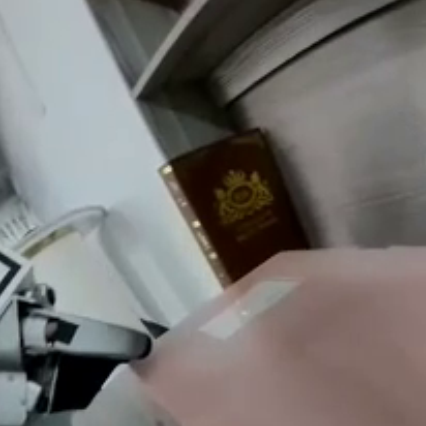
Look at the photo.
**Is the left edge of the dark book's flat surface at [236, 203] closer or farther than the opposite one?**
closer

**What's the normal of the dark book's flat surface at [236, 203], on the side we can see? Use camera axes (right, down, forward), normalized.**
[0.41, -0.15, -0.90]

